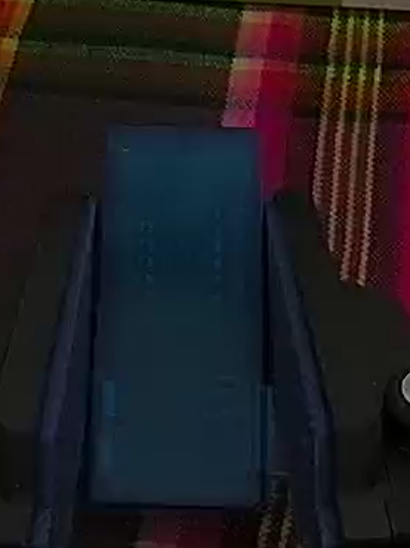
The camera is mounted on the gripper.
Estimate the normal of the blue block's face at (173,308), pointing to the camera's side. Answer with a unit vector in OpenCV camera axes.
[-0.03, -0.32, -0.95]
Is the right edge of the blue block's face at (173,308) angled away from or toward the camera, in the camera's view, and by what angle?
Toward the camera by 3°.
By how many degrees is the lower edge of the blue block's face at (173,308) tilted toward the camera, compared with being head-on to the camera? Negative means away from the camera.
17
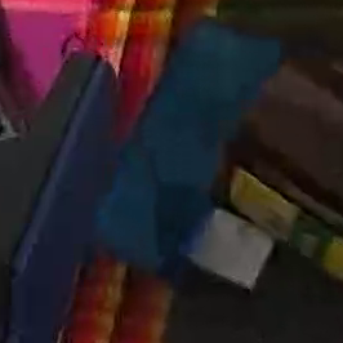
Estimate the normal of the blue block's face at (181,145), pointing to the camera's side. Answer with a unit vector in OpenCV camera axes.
[-0.25, -0.35, -0.90]
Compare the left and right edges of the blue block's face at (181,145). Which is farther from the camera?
The left edge.
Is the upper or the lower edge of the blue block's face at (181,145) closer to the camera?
The lower edge.
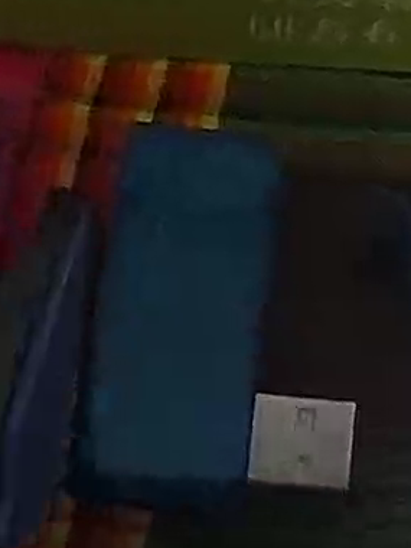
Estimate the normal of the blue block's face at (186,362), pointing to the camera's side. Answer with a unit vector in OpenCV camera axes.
[0.03, -0.31, -0.95]
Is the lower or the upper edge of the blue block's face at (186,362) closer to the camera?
The lower edge.
